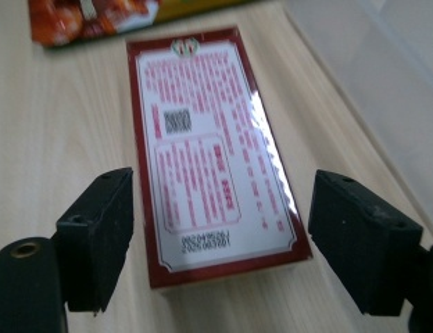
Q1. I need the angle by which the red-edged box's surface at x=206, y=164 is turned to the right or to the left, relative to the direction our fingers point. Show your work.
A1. Normal (right, down, forward): (0.04, -0.43, -0.90)
Fingers: (-0.08, -0.31, 0.95)
Result: Left by 3°

